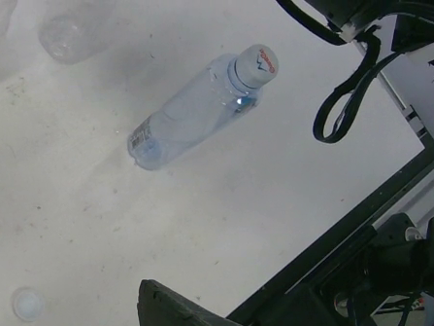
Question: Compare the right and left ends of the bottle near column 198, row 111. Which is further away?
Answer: the left end

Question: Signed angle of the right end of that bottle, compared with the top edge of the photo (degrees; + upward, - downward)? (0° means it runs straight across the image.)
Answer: 37

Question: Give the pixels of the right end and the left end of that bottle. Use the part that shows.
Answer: column 274, row 53 and column 134, row 160

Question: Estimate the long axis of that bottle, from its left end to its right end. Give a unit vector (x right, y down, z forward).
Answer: x=0.63, y=-0.36, z=-0.68

